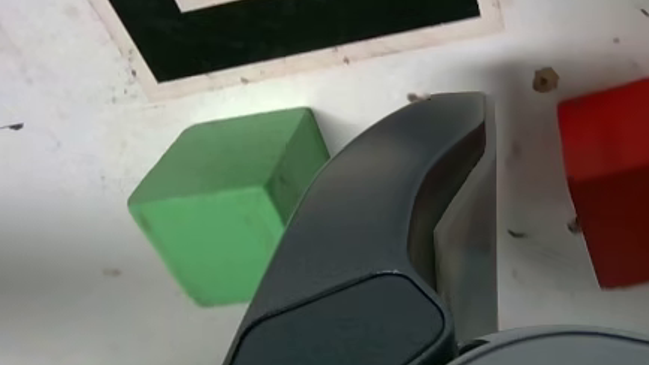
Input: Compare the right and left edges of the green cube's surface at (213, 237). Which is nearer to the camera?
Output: right
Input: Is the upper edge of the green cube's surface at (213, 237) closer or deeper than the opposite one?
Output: closer
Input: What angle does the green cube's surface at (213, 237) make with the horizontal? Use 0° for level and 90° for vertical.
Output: 2 degrees
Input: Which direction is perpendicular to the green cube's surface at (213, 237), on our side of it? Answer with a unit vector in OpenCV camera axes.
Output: [-0.23, 0.57, -0.79]
